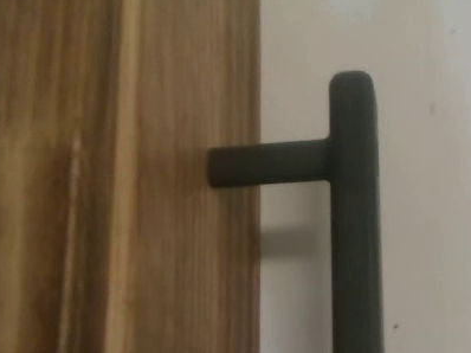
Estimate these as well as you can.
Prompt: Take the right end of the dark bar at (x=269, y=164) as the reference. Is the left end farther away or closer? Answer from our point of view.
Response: farther away

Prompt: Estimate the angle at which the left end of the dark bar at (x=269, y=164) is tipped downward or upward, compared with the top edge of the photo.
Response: downward by 4 degrees

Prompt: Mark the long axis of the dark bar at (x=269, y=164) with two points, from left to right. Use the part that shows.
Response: (x=208, y=168) and (x=328, y=160)

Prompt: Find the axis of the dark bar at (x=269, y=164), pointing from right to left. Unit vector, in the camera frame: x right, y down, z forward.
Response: [-0.96, 0.07, 0.26]

